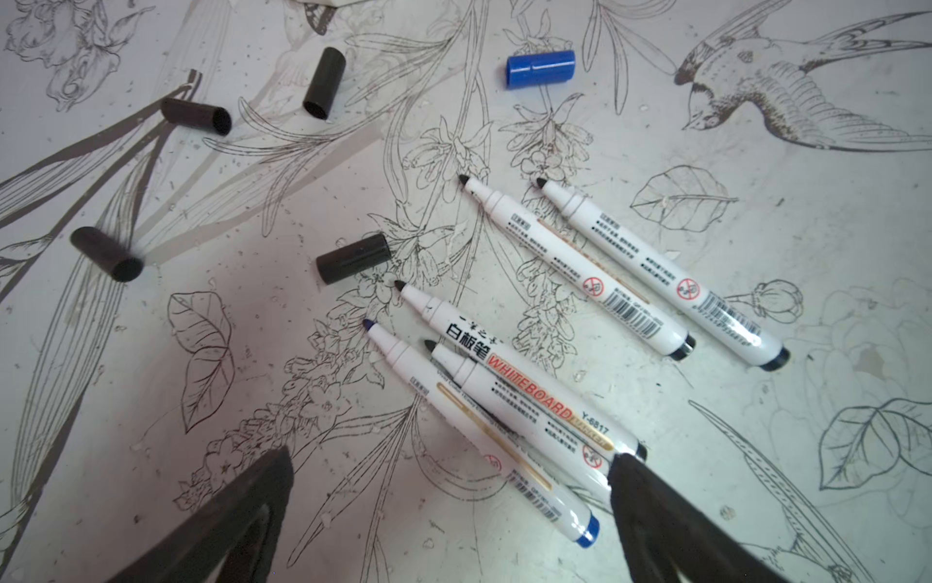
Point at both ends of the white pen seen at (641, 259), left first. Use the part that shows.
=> (537, 178) and (781, 366)
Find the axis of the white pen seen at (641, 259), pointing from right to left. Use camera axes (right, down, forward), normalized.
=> (-0.75, -0.64, 0.16)
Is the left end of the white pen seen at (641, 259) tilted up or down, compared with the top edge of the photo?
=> Up.
